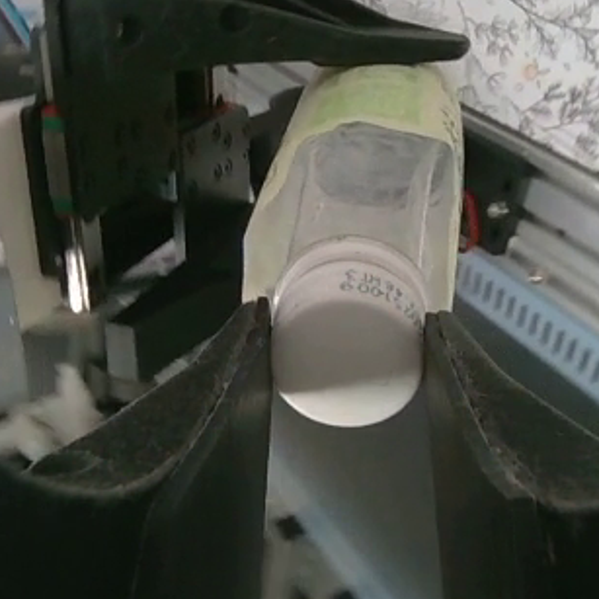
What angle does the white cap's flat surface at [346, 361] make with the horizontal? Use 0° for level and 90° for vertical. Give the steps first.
Normal (right, down, forward): x=-0.12, y=0.44, z=-0.89
Up: x=-0.84, y=0.21, z=-0.49
Result: 51 deg.
